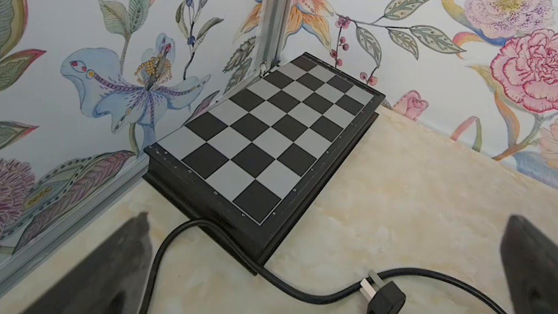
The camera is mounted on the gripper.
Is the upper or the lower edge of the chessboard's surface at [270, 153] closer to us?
Lower.
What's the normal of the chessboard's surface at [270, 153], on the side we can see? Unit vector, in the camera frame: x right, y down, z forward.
[0.17, -0.71, -0.69]
